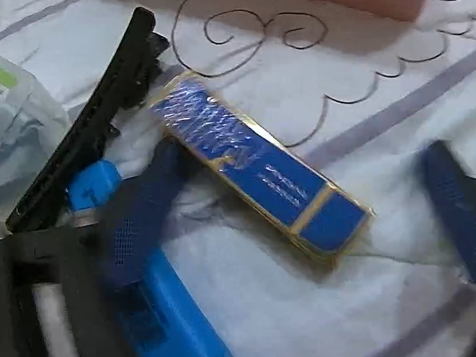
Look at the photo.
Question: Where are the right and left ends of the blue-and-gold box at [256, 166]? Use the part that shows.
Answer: [351, 240] and [166, 85]

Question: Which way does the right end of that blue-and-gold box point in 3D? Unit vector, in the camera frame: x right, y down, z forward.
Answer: x=0.70, y=0.63, z=-0.34

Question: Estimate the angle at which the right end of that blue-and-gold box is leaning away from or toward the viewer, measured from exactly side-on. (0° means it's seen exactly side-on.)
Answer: toward the viewer by 22 degrees

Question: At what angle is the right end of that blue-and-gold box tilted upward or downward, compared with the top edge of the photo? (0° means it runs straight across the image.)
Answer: downward by 40 degrees

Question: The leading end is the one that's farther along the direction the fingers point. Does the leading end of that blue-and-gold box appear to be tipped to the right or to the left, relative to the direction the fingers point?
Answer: to the left

